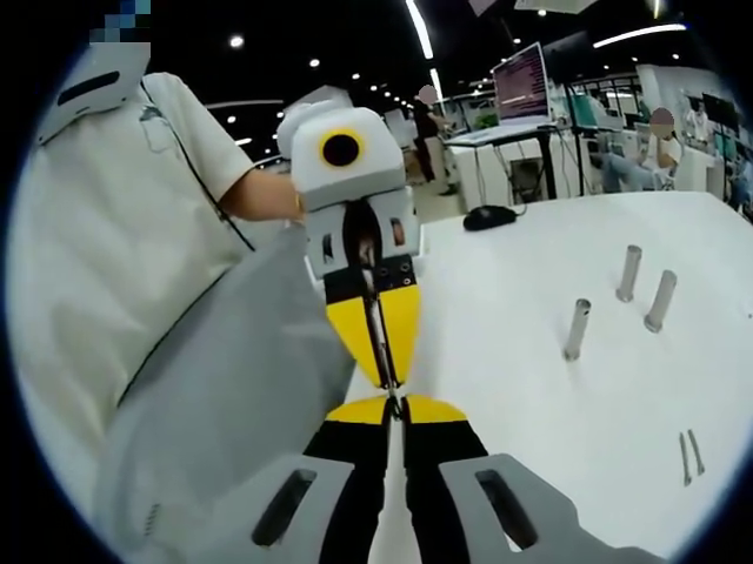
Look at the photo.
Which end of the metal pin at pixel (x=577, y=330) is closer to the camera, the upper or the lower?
Upper
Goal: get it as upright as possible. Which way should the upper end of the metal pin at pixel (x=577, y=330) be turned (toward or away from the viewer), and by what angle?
Turn it toward the viewer by 1°
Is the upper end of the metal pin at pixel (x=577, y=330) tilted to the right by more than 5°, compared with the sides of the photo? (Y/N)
Y
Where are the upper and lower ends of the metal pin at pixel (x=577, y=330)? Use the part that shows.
(x=584, y=299) and (x=569, y=360)
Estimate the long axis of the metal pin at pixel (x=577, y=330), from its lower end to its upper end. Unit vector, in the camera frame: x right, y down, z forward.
(-0.33, -0.82, -0.47)
